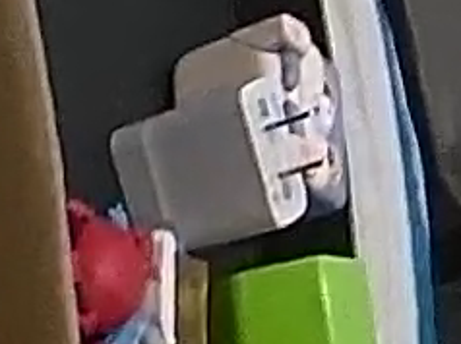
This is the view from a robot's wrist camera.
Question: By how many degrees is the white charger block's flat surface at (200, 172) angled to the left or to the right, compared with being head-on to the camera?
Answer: 26 deg to the left.

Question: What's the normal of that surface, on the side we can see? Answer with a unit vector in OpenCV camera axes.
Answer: x=-0.41, y=0.17, z=-0.89

